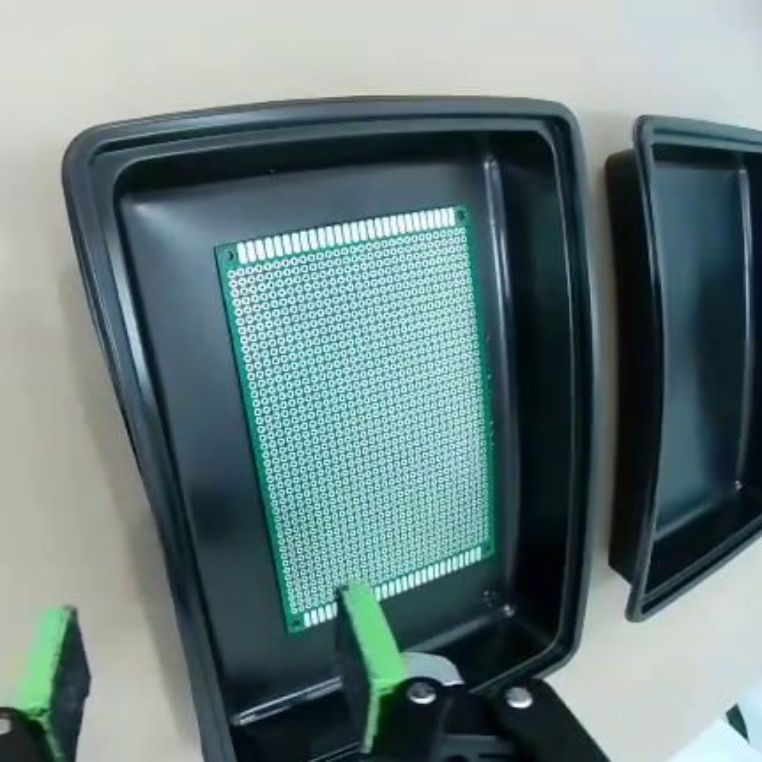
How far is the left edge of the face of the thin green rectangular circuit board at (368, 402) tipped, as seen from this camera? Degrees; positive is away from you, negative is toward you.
-29
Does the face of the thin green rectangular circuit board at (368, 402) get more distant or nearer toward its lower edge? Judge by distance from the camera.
more distant
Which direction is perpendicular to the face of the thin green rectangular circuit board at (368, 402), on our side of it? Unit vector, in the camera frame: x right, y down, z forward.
[0.49, 0.18, -0.85]
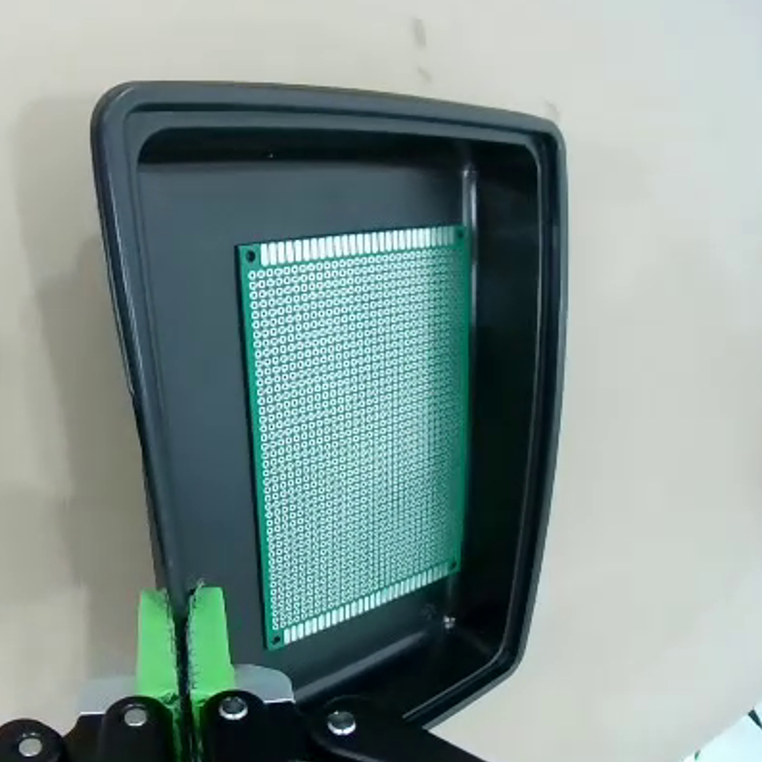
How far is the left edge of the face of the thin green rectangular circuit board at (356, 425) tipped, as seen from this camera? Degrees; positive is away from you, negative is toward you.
-37
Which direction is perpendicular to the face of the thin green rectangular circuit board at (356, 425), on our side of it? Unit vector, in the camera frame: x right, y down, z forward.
[0.61, 0.20, -0.76]
